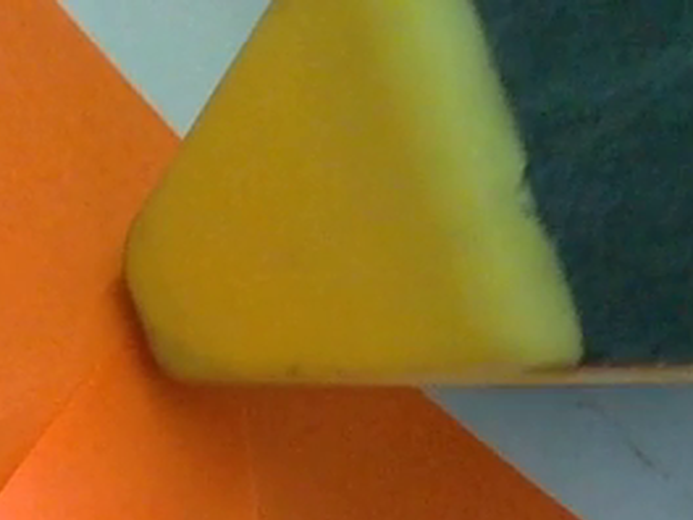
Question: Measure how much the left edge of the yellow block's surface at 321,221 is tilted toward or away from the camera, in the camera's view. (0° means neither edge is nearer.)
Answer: 46° away

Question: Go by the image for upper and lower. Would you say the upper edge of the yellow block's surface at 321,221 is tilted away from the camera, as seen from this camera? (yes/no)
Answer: no

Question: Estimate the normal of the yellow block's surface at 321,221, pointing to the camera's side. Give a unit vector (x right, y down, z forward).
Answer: x=-0.69, y=0.15, z=-0.71

